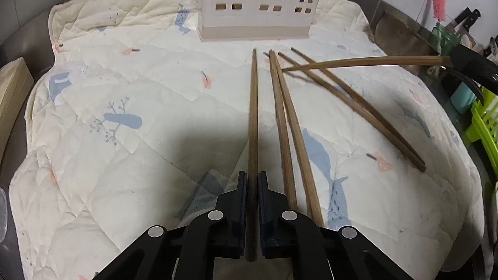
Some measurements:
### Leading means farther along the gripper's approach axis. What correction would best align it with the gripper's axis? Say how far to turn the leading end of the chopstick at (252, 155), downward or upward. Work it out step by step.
Ends: upper (254, 48); lower (251, 261)
Axis, lower to upper (right, down, forward): [0.02, -0.79, 0.61]
Fingers: [0.01, -0.32, 0.95]
Result: Turn it 33 degrees down.

